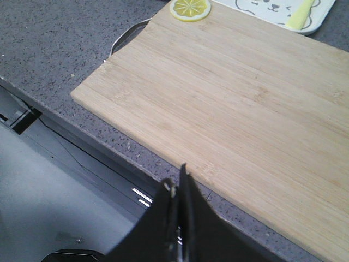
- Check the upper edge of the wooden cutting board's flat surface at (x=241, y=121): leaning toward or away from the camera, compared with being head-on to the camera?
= Away from the camera
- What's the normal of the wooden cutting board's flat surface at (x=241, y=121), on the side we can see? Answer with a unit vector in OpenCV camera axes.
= [-0.04, -0.49, -0.87]
